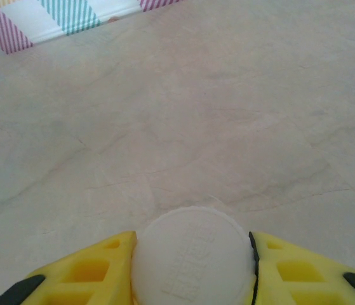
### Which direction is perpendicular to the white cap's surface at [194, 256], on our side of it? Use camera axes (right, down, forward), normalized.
x=-0.16, y=-0.67, z=-0.72

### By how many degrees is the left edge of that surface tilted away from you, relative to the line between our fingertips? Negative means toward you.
6

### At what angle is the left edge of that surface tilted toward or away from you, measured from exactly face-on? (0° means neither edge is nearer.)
Away by 7°.

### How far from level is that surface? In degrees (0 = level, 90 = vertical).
17°.

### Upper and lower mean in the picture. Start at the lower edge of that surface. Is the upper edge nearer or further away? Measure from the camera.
Further away.

